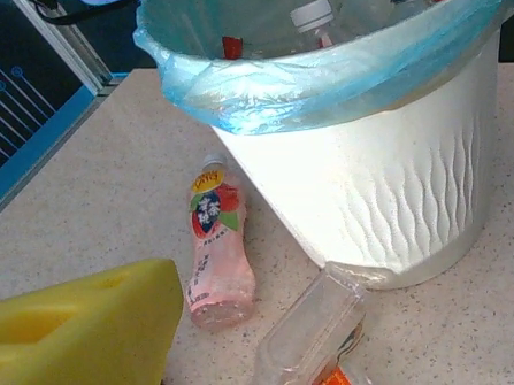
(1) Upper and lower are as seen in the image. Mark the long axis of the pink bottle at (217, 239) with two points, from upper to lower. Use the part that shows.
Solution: (212, 155) and (223, 329)
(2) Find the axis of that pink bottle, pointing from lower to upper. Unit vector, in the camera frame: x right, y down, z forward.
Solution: x=-0.12, y=-0.78, z=0.62
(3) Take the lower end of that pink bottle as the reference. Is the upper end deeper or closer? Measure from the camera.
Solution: Deeper.
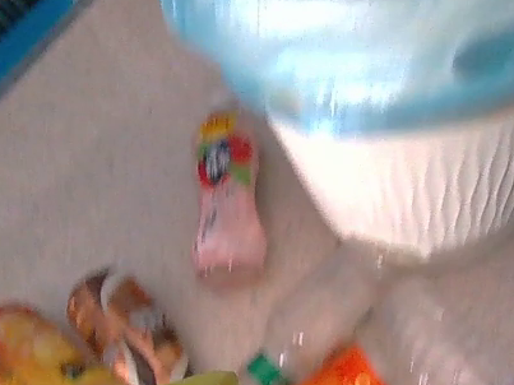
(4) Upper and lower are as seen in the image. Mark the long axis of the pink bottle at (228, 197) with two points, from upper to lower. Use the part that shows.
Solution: (225, 110) and (231, 284)
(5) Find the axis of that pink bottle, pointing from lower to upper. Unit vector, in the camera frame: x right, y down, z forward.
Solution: x=-0.05, y=-0.84, z=0.53
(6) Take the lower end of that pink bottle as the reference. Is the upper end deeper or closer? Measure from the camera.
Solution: Deeper.
